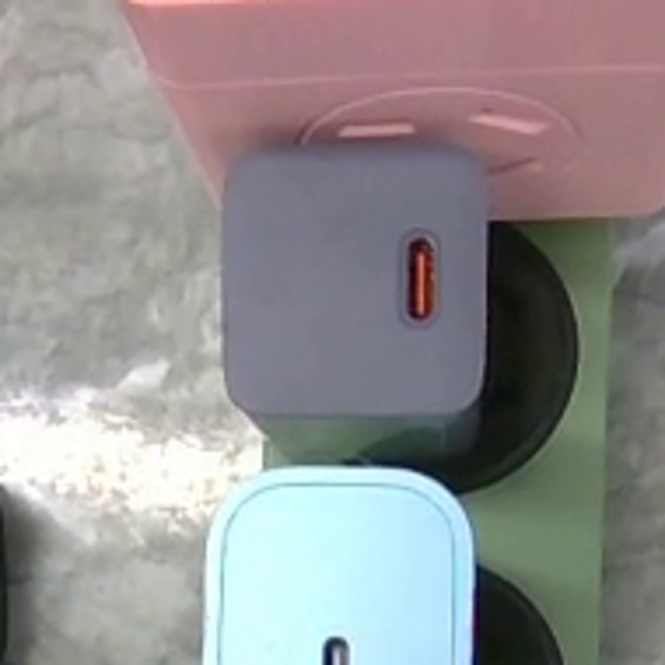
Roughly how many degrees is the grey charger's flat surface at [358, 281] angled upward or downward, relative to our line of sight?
Up by 14 degrees
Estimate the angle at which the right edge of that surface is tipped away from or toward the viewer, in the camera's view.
Toward by 4 degrees
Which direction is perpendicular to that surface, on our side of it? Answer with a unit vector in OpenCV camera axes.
[-0.08, -0.20, -0.98]
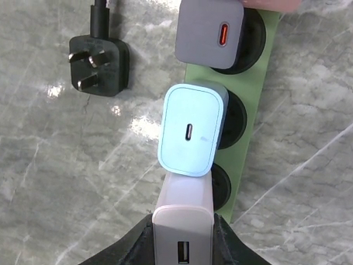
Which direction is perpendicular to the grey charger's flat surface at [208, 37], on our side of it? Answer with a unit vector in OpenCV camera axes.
[-0.23, 0.24, -0.94]
